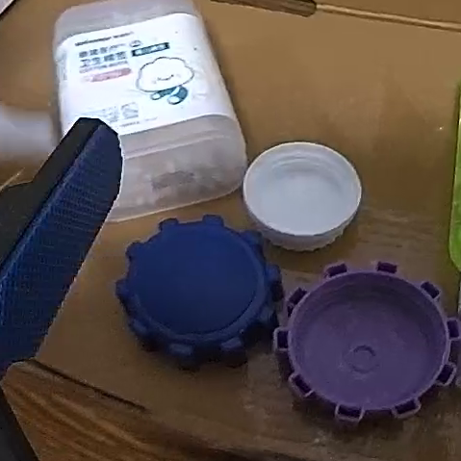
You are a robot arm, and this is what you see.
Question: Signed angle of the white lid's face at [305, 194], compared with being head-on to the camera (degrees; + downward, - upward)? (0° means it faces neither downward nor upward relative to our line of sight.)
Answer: -30

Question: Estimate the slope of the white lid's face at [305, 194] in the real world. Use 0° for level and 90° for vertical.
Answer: 4 deg

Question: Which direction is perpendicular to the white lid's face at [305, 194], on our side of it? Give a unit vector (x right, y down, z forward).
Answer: x=-0.09, y=-0.45, z=-0.89

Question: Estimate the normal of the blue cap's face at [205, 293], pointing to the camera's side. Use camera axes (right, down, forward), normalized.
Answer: x=-0.09, y=-0.47, z=-0.88

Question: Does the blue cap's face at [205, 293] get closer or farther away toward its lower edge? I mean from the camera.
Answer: closer

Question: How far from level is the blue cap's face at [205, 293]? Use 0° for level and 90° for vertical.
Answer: 2 deg

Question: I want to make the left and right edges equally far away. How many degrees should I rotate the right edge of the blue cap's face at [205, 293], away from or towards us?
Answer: turn it away from us by 8 deg

